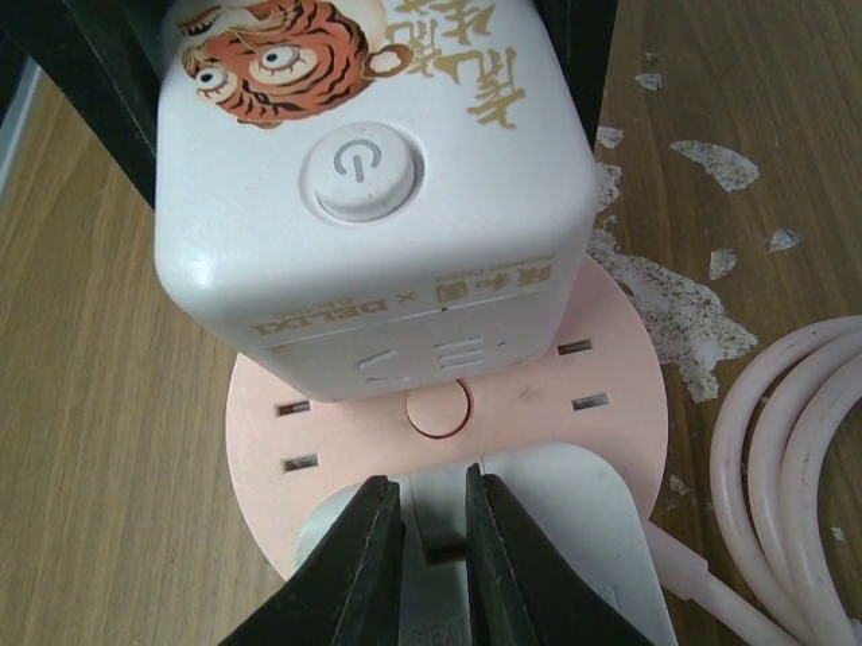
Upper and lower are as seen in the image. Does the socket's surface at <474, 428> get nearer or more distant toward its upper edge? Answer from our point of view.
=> more distant
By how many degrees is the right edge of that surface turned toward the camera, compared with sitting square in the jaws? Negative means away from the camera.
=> 7
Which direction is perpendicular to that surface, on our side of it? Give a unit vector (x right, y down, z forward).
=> (-0.14, -0.37, -0.92)
